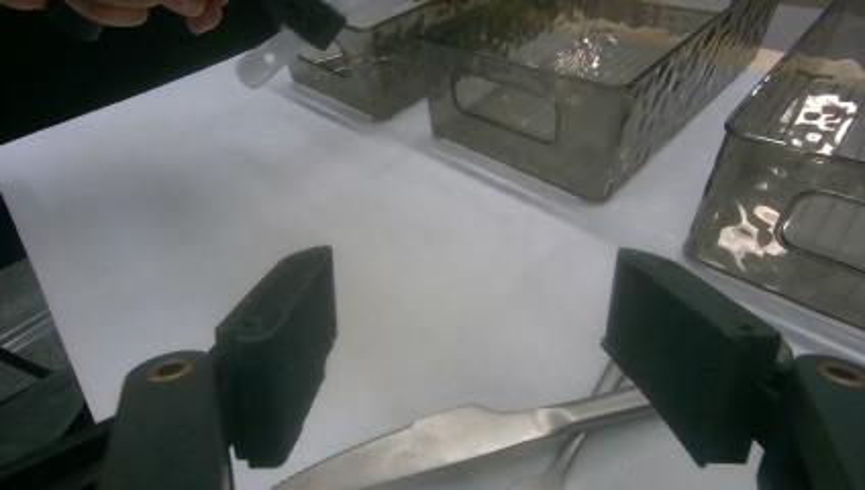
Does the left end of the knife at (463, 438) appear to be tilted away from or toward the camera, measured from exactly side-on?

toward

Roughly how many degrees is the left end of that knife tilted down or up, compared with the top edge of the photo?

12° down

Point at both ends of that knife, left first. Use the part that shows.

(273, 478) and (649, 398)

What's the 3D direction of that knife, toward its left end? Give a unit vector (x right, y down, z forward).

(-0.98, 0.13, -0.16)

